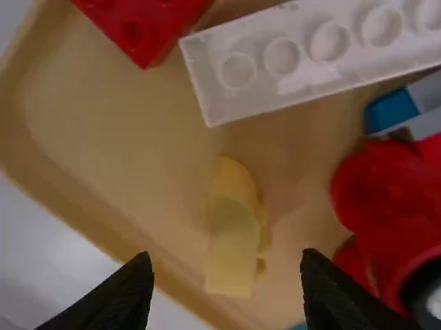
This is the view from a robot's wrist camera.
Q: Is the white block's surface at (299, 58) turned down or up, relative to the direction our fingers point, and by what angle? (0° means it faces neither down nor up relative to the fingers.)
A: 3 degrees up
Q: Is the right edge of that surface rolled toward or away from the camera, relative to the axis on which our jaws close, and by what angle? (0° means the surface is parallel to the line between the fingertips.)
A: 3 degrees toward the camera
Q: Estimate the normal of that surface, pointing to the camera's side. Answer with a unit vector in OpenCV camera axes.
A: x=-0.08, y=0.39, z=-0.92
